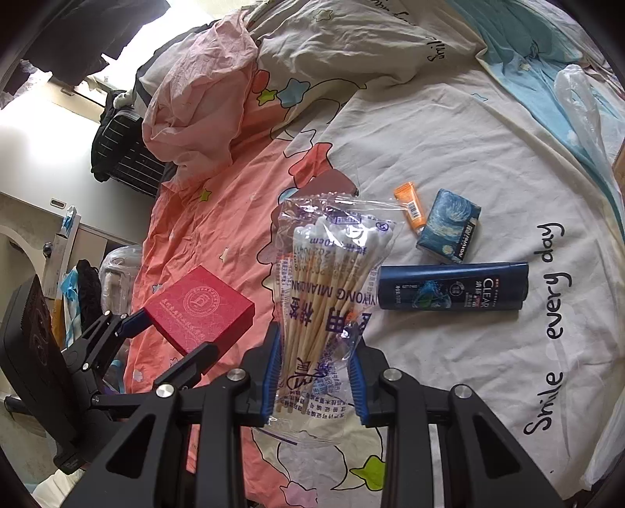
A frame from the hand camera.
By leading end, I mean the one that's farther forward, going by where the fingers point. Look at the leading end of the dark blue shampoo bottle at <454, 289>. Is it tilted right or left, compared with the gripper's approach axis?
left

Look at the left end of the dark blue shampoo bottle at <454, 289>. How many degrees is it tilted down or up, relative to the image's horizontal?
down by 1°

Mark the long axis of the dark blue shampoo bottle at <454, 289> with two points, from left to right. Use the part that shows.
<378, 289> and <528, 286>

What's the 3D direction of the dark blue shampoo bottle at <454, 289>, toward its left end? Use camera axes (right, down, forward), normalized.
x=-0.87, y=0.06, z=0.48

